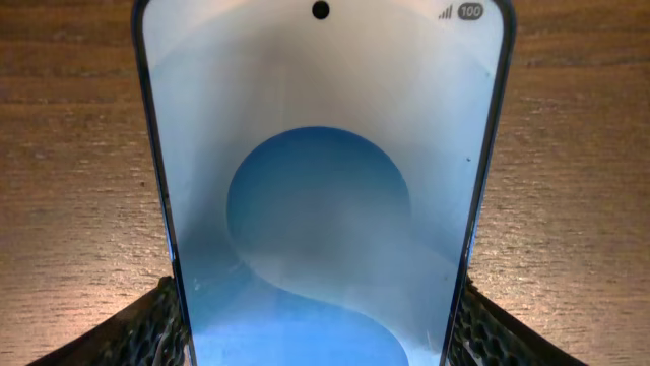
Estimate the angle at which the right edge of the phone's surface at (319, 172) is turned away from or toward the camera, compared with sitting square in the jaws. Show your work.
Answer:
Normal (right, down, forward): [-0.02, 0.35, -0.93]
Line between the fingertips: [1.00, 0.01, 0.00]
Result: Toward by 1 degree
